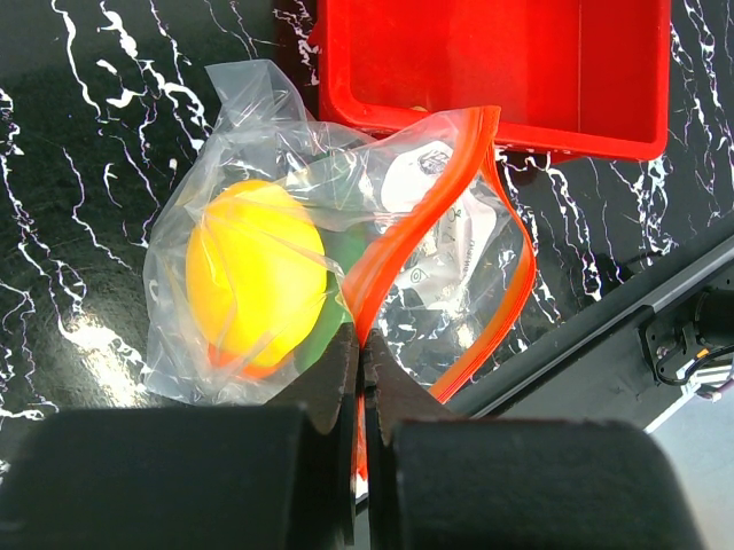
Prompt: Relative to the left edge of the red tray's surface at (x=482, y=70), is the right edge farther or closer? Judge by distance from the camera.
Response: Farther.

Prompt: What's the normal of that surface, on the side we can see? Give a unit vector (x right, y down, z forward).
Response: x=0.39, y=0.03, z=-0.92

